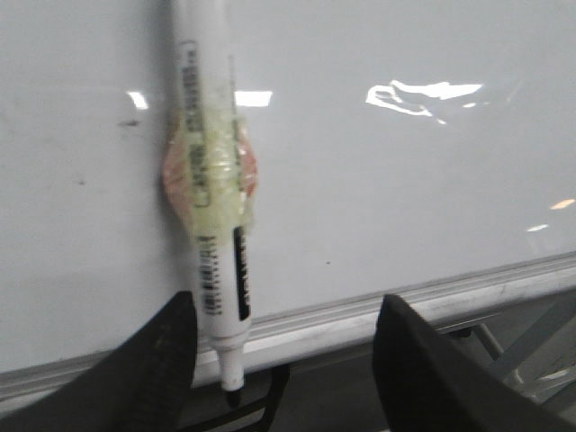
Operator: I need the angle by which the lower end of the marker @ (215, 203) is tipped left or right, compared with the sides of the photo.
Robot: 4° right
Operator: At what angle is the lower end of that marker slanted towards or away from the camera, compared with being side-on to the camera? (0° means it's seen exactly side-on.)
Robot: 4° away from the camera
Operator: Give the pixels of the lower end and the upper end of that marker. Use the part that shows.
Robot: (230, 406) and (200, 0)
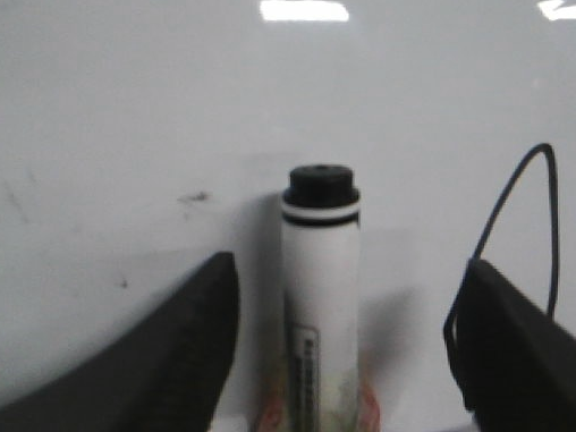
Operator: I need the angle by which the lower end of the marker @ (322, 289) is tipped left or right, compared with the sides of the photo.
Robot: 0°
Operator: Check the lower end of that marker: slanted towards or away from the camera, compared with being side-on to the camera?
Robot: away from the camera
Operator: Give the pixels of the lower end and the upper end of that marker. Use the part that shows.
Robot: (322, 431) and (321, 165)
